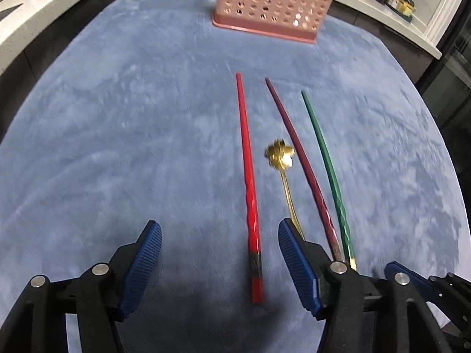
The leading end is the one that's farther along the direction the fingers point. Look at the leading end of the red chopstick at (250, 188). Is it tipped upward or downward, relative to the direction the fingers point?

up

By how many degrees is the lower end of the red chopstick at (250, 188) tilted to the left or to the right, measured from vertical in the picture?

right by 5 degrees

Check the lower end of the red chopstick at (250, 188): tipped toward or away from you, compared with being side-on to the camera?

toward

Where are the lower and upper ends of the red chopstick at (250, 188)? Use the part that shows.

(257, 304) and (238, 72)

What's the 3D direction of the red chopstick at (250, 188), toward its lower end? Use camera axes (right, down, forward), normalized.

(0.05, 0.90, -0.44)

